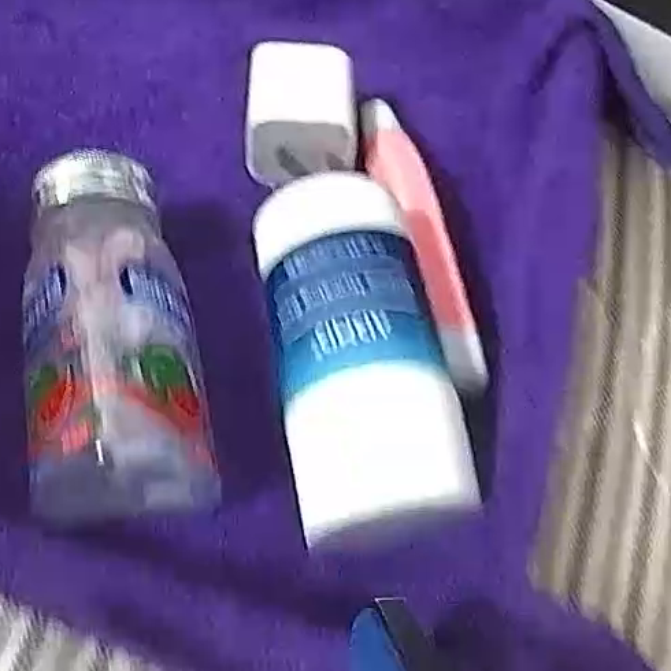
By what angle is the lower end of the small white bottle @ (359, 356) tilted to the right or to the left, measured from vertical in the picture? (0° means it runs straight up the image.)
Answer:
11 degrees right.
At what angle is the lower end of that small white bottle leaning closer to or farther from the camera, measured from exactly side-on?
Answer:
28 degrees closer.
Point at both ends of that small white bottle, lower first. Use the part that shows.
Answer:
(391, 541) and (320, 173)
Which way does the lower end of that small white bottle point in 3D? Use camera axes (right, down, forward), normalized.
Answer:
x=0.16, y=0.86, z=-0.48
